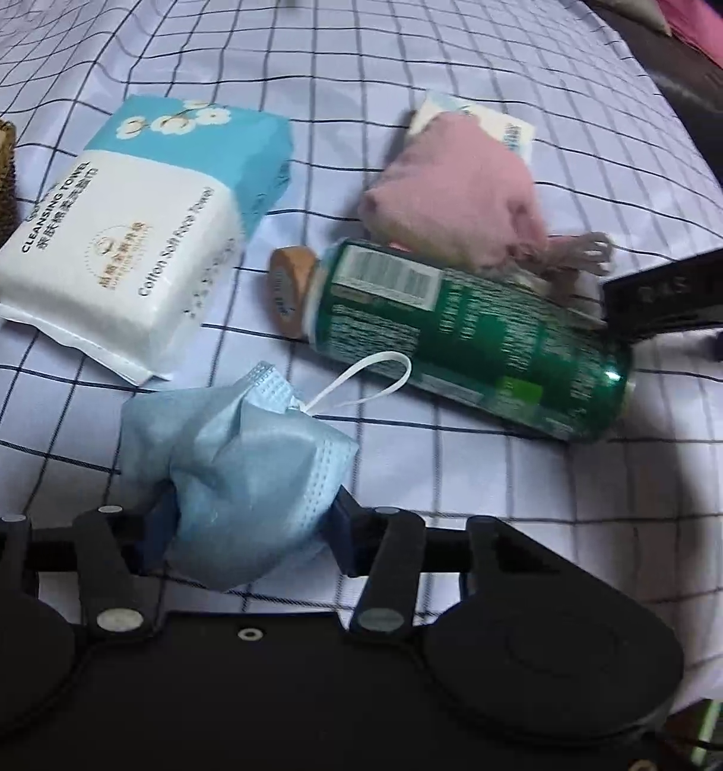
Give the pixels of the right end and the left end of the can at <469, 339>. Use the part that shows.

<624, 407> and <307, 282>

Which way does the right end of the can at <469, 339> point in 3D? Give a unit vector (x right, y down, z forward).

x=0.93, y=0.36, z=-0.10

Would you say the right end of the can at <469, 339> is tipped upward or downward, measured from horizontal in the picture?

downward

